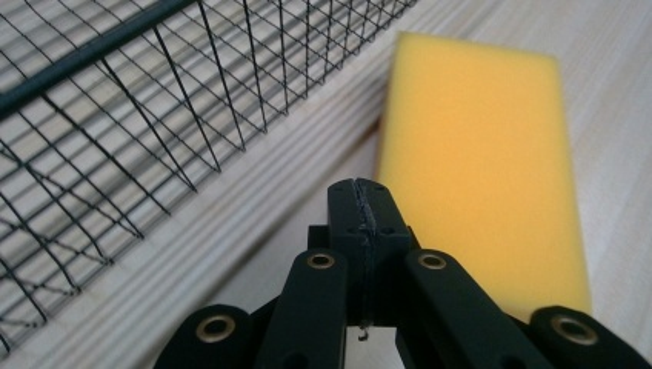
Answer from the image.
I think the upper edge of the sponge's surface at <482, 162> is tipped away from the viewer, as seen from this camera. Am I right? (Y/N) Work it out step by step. Normal (right, down, forward): (0.02, -0.37, -0.93)
Result: Y
